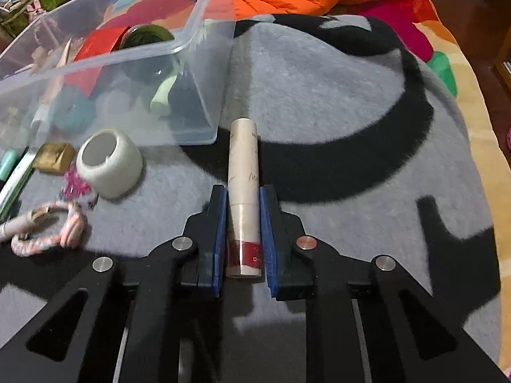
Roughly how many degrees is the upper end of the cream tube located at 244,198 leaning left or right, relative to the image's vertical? left by 1°
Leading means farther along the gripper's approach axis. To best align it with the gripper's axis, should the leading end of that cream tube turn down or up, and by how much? turn it down by 36°
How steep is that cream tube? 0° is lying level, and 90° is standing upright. 2°
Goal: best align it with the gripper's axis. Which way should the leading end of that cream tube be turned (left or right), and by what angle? turn it right by 1°
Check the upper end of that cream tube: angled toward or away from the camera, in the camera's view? away from the camera
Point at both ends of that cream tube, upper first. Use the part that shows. 242,118 and 245,278
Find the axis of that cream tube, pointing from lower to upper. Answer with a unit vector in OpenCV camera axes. (-0.04, -0.90, 0.44)
